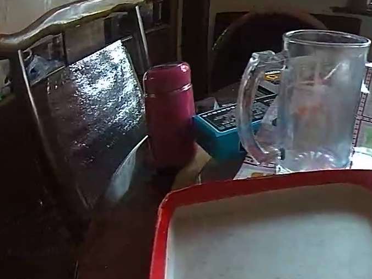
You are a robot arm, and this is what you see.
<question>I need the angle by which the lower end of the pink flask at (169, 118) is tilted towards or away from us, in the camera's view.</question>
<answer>Away by 12 deg</answer>
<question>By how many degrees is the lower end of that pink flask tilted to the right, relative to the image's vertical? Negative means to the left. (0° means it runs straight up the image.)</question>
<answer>6</answer>
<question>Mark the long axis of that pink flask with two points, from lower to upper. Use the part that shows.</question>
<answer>(177, 173) and (165, 63)</answer>
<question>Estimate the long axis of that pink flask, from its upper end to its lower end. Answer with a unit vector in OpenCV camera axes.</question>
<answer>(0.17, 0.95, 0.28)</answer>
